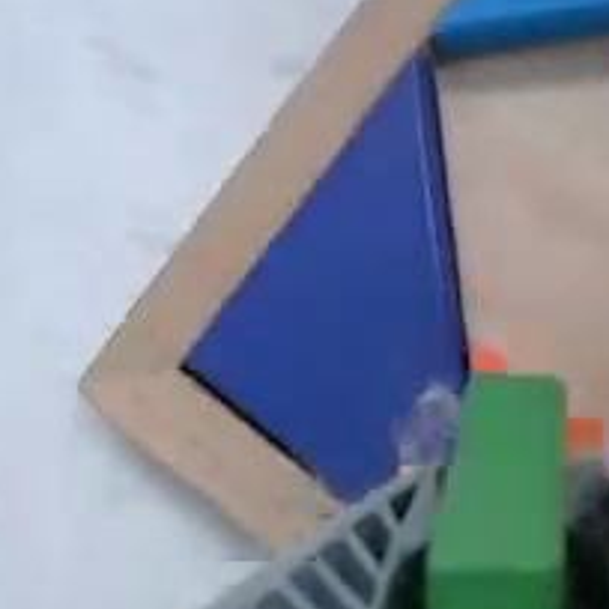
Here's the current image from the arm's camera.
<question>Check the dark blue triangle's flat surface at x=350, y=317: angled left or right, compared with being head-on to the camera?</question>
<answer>left</answer>
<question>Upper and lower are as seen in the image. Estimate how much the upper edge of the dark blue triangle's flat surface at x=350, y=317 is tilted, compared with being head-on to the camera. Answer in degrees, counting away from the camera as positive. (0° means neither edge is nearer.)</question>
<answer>5</answer>
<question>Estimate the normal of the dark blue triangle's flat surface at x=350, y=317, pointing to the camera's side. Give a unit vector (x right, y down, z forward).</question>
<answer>x=-0.25, y=-0.10, z=-0.96</answer>
